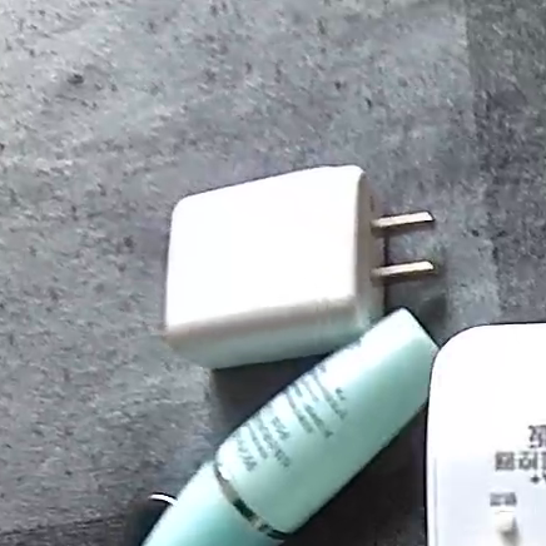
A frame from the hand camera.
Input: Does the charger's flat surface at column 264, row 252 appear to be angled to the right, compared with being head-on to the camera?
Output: no
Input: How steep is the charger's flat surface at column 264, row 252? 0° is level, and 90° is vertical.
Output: 2°
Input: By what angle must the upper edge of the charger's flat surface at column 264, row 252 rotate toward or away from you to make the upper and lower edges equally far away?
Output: turn it 23° toward me
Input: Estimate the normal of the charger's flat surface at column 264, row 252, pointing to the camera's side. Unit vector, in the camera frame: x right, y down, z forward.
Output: (-0.40, -0.33, -0.86)
